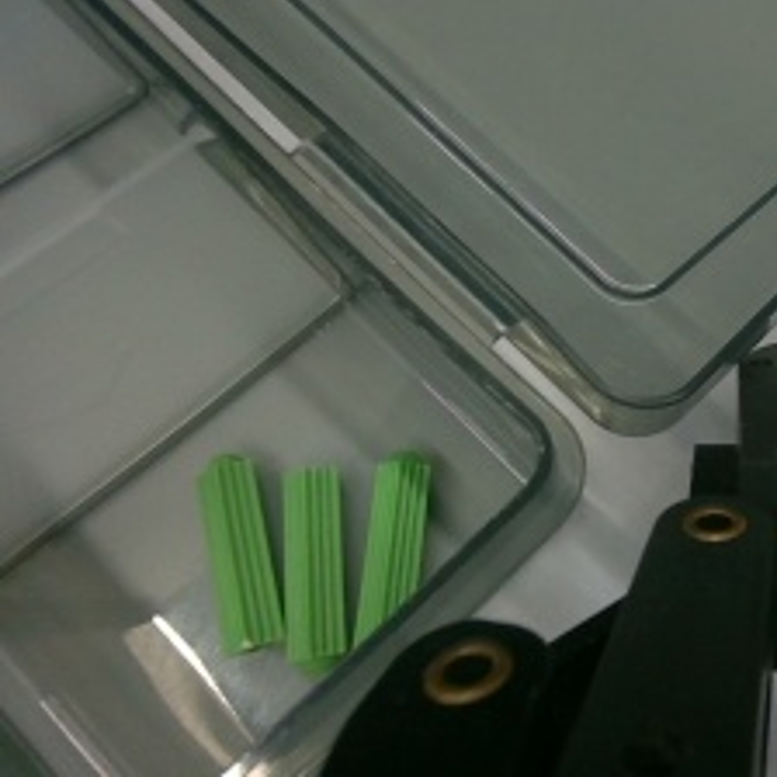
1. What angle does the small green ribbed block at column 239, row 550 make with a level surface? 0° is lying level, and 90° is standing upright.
2 degrees
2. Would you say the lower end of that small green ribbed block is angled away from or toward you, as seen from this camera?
toward
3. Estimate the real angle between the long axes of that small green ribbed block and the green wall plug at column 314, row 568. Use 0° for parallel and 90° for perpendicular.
11 degrees
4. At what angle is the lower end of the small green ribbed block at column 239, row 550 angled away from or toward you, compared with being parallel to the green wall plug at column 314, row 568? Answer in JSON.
{"direction": "toward", "degrees": 7}
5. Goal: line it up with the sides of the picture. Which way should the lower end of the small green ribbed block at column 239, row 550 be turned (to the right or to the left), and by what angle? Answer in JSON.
{"turn": "left", "degrees": 10}
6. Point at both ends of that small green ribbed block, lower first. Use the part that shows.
column 256, row 647 and column 222, row 455
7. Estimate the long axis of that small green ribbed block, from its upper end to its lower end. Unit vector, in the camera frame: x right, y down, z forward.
(0.21, 0.90, -0.37)
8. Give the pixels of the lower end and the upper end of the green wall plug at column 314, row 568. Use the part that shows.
column 316, row 672 and column 312, row 468
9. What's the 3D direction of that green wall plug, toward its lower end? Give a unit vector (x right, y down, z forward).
(0.04, 0.96, -0.28)
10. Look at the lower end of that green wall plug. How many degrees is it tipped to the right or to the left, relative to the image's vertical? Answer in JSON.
{"direction": "right", "degrees": 1}
